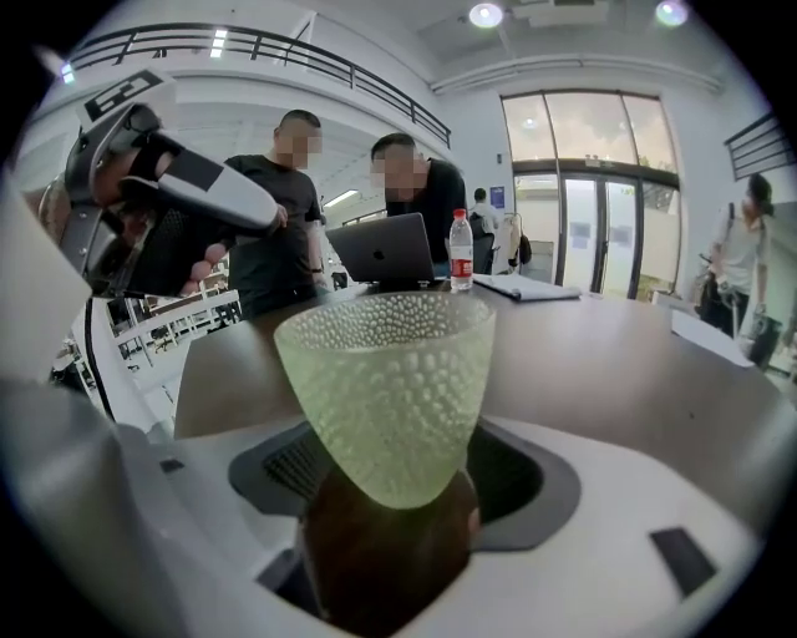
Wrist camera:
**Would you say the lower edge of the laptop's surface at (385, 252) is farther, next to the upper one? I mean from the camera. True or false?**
true

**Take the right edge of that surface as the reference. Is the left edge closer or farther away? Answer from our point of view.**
farther away

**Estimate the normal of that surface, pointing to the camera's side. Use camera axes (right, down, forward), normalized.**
(-0.30, 0.79, -0.53)

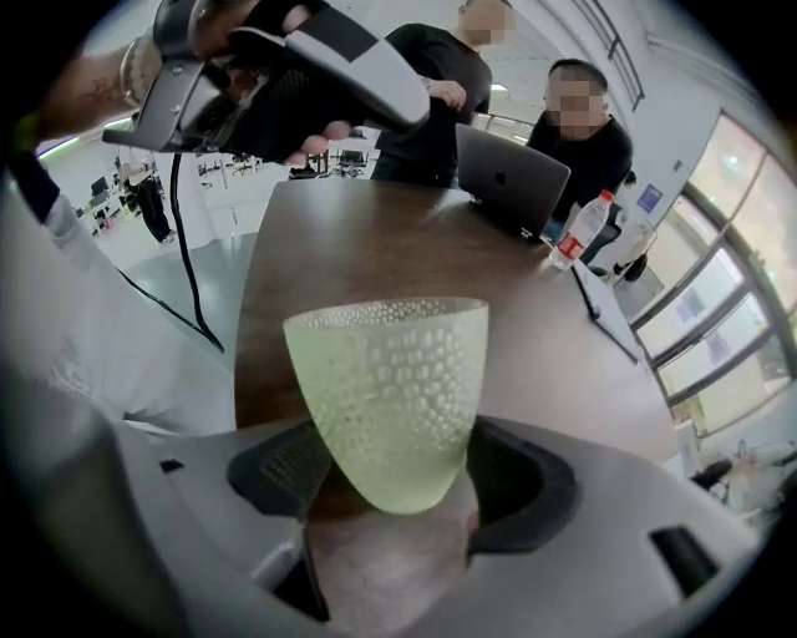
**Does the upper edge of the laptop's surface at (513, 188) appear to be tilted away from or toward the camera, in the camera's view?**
toward the camera

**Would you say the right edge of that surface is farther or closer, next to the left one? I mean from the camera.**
closer

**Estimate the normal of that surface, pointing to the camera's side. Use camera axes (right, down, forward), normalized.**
(-0.78, 0.62, 0.02)

